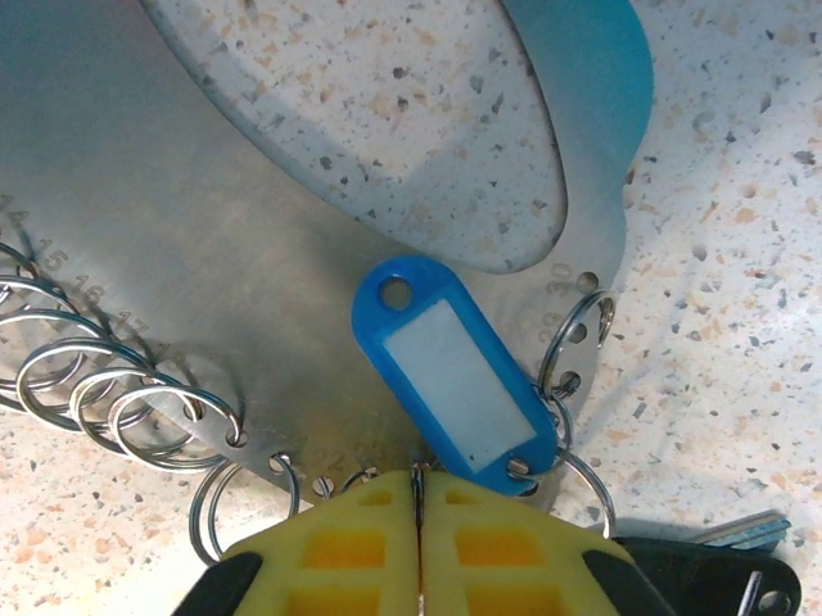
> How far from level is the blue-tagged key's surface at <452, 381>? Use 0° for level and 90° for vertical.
2°
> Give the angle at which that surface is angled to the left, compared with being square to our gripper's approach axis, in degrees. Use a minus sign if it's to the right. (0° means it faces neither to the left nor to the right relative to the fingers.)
-3
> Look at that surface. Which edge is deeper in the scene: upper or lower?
lower
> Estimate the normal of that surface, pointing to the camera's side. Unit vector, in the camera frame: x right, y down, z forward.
x=0.03, y=0.10, z=-0.99
